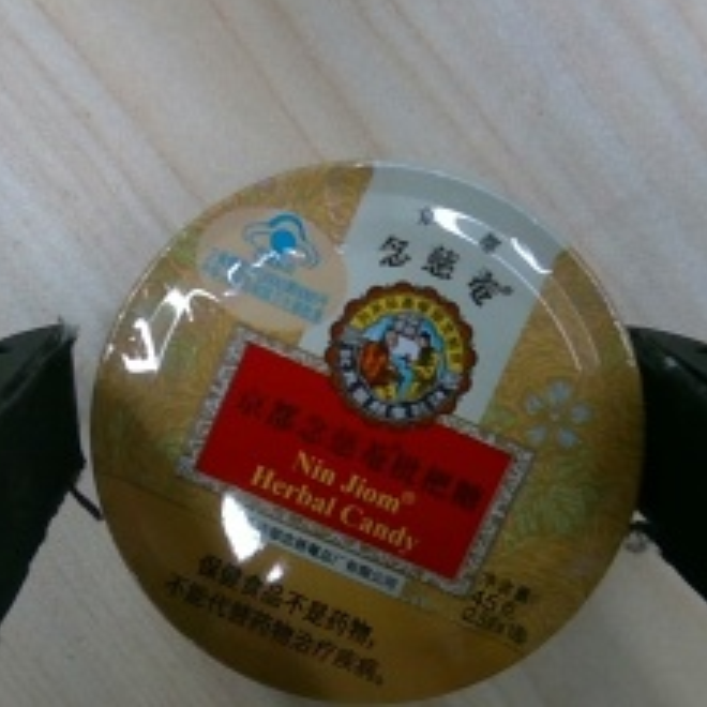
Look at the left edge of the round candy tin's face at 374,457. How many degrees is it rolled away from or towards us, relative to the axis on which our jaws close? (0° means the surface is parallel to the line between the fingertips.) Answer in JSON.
{"direction": "away", "degrees": 1}
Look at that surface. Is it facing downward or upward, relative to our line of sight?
down
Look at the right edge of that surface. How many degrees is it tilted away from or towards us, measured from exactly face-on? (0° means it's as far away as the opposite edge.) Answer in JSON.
{"direction": "away", "degrees": 7}
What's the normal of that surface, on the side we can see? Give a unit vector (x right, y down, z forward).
[0.09, 0.14, -0.99]
